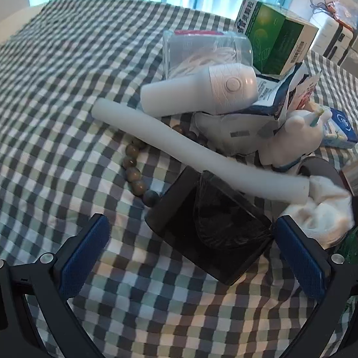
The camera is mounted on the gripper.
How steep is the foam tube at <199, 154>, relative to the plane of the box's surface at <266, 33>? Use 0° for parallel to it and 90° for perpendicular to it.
37°

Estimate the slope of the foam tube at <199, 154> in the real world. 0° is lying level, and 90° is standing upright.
8°

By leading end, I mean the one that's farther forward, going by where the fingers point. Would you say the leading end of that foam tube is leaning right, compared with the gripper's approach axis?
No

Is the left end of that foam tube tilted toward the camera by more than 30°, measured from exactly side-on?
No

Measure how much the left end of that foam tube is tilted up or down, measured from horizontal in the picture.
Up by 26°

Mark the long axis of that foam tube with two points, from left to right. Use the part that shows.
<93, 104> and <304, 206>

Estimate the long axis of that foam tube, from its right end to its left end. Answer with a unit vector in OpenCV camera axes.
x=-0.85, y=-0.45, z=0.26

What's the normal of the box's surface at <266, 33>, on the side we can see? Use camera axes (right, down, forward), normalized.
x=-0.93, y=0.26, z=-0.26

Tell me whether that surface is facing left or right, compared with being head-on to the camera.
Left

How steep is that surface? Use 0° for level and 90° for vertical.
86°

